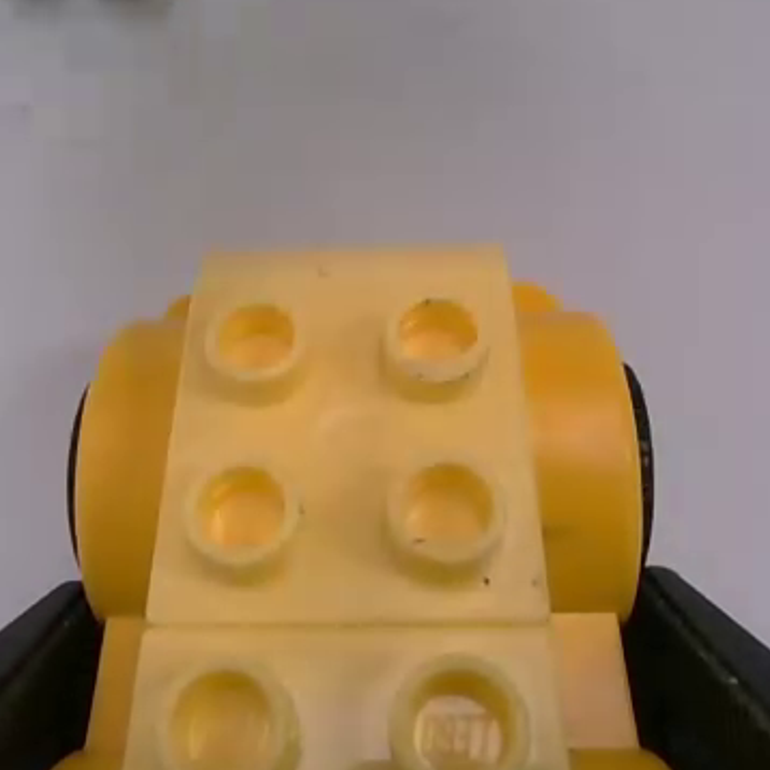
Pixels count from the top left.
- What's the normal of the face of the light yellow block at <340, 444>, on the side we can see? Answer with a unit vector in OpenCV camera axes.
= (0.02, -0.47, -0.88)
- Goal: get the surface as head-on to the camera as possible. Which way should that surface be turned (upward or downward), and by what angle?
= turn it down by 24 degrees
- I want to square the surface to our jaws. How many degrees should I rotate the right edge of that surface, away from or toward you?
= 0 degrees
